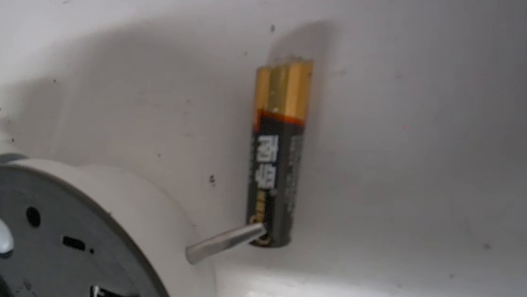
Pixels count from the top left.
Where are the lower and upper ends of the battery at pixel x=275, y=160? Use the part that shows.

x=270, y=246 and x=282, y=60

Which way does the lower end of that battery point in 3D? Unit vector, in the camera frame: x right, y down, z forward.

(0.02, 1.00, 0.06)

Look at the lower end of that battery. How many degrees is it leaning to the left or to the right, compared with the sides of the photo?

4° to the left

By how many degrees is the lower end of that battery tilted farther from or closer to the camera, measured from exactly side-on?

5° farther from the camera

